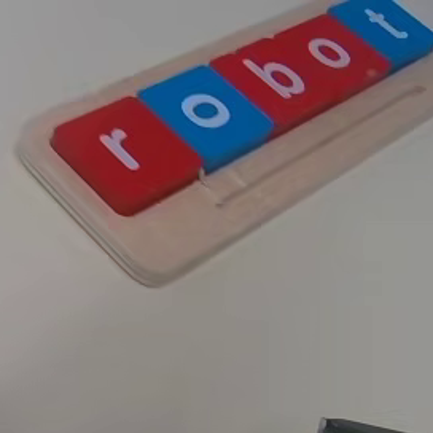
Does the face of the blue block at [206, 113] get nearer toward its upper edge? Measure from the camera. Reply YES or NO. NO
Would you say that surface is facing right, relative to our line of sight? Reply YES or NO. YES
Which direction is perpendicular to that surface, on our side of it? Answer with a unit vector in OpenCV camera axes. x=0.37, y=-0.65, z=-0.67
